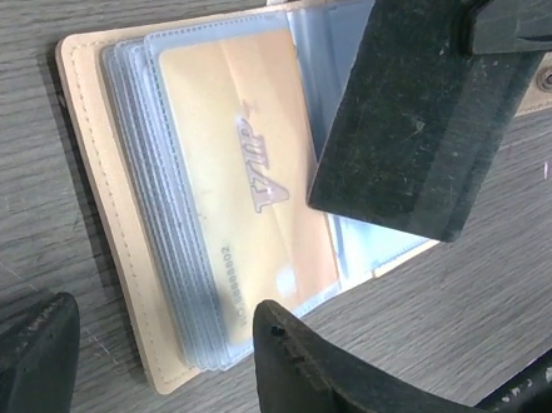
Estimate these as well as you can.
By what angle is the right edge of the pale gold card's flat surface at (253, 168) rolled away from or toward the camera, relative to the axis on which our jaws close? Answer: 33 degrees away
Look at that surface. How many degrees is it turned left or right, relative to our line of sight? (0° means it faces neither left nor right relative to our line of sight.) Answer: 41 degrees right
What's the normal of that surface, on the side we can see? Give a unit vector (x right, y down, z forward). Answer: x=0.69, y=-0.01, z=-0.72
